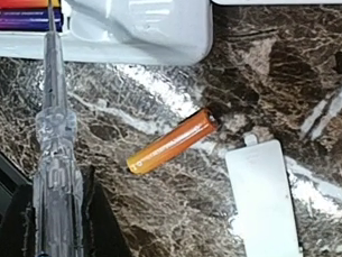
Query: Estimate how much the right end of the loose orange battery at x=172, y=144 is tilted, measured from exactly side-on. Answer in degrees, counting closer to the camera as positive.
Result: 24
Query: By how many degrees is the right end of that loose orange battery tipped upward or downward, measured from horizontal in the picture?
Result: 33 degrees up.
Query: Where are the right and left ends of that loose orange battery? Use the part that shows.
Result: x=213, y=116 and x=129, y=171
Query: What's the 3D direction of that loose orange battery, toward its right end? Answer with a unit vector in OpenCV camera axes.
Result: (0.77, -0.51, -0.39)
